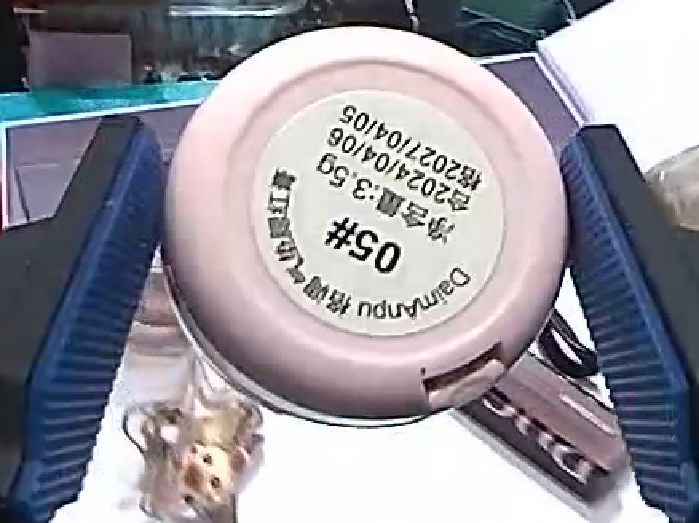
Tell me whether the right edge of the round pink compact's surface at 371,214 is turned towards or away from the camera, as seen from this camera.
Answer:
away
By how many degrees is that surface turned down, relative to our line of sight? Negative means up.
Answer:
-17
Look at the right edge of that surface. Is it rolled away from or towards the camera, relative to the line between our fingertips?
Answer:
away
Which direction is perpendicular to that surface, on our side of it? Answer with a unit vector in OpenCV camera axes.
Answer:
(0.17, -0.24, -0.96)
